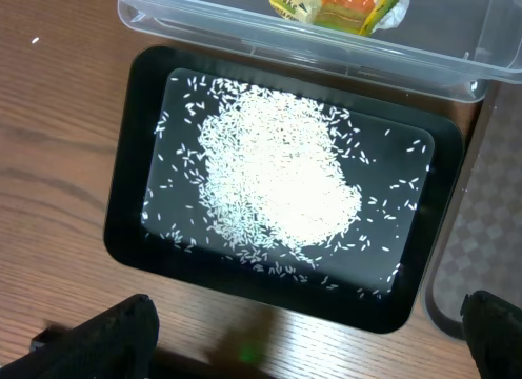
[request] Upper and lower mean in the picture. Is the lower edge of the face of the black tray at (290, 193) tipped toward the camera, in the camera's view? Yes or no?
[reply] no
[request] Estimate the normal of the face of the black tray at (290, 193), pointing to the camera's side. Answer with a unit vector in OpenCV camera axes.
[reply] (-0.19, 0.14, -0.97)
